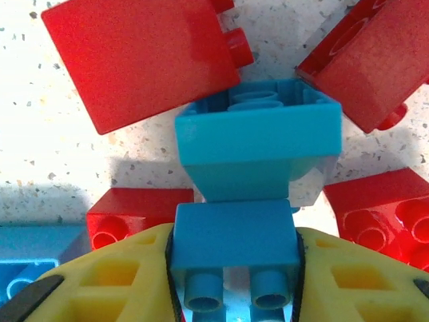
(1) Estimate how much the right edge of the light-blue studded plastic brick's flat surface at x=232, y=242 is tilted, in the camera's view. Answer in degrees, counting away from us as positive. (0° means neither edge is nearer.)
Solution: -5
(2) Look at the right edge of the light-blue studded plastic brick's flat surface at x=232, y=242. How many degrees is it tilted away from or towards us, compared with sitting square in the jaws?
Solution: 4° towards
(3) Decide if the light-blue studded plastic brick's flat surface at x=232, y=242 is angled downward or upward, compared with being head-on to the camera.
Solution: up
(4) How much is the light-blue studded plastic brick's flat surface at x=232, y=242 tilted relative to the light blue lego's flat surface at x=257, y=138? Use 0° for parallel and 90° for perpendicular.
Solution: 64°
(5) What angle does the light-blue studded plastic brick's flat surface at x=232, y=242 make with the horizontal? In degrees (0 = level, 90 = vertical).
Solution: 68°
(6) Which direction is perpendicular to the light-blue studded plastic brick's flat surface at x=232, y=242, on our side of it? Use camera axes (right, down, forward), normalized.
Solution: (-0.12, -0.73, -0.67)
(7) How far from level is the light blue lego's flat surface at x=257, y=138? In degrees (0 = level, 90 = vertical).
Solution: 4°
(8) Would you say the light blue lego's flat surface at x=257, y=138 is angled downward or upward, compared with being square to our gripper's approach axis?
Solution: up
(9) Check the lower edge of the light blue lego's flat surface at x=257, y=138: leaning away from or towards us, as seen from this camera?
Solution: away
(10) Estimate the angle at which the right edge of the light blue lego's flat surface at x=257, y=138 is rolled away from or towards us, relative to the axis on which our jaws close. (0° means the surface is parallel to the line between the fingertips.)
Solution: 3° towards
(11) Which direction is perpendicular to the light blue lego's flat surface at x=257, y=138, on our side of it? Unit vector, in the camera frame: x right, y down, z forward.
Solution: (-0.12, 0.29, -0.95)
